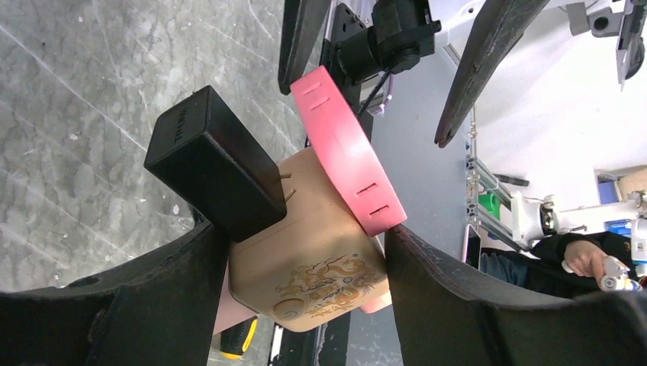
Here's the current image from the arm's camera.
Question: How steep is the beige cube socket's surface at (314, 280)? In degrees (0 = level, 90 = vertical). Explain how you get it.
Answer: Normal (right, down, forward): (0.18, 0.47, -0.87)
Up: (0.70, -0.15, -0.69)
Result: 49°

